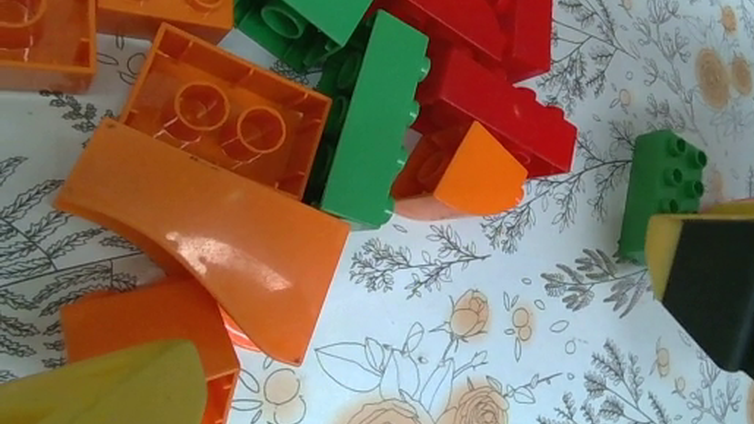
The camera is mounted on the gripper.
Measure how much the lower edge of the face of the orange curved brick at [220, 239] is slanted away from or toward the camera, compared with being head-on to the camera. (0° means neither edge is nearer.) 1 degree toward
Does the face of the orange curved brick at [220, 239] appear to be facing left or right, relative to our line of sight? Right
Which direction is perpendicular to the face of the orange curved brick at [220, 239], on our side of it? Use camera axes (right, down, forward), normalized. [0.49, -0.06, -0.87]
